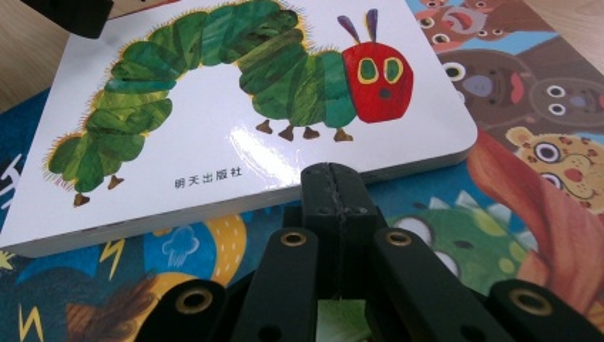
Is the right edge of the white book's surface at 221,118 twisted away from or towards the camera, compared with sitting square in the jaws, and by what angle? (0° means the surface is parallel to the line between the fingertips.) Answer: towards by 8 deg
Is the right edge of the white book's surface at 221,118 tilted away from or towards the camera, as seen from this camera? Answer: towards
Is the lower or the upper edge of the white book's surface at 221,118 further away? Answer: upper
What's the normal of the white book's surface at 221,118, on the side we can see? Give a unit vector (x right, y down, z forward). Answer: [-0.13, -0.47, -0.88]
